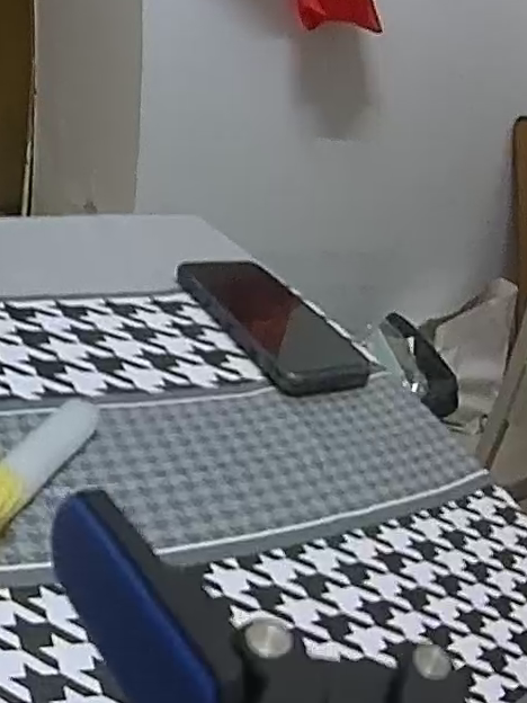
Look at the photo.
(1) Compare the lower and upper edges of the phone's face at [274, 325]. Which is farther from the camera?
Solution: upper
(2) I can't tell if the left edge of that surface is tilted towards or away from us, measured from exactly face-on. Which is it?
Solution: towards
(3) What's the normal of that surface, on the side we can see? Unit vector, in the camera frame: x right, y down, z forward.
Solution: [0.23, -0.87, -0.44]
